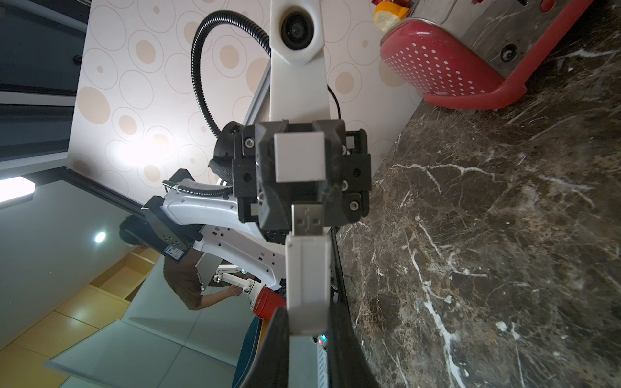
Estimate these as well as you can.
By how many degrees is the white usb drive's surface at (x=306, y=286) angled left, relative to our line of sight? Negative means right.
1
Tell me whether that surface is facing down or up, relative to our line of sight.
down
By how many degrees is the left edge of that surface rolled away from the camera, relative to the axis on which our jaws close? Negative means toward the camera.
0
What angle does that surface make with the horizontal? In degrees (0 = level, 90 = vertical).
85°
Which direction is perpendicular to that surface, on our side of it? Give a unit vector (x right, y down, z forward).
[0.00, 0.16, -0.99]
